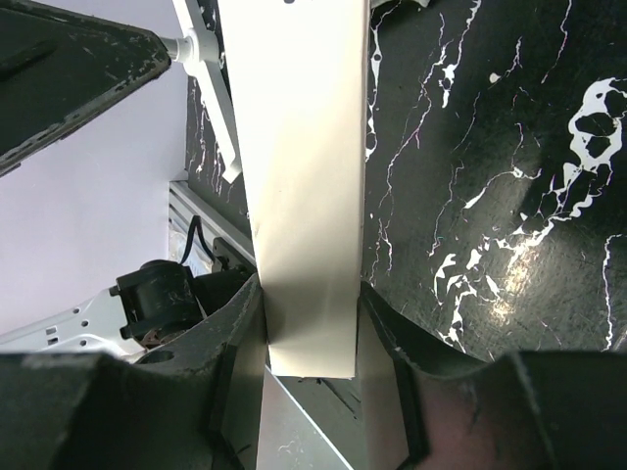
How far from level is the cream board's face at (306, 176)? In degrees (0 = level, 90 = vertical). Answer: 51°.
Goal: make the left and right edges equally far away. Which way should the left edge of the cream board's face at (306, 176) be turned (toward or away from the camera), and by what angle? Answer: Turn it toward the camera by 5°.
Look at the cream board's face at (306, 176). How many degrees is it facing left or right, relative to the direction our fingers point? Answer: Left by 3°.
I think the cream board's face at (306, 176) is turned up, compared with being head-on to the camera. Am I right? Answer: No.
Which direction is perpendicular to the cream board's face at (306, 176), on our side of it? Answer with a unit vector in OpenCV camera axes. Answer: [-0.06, 0.50, -0.86]
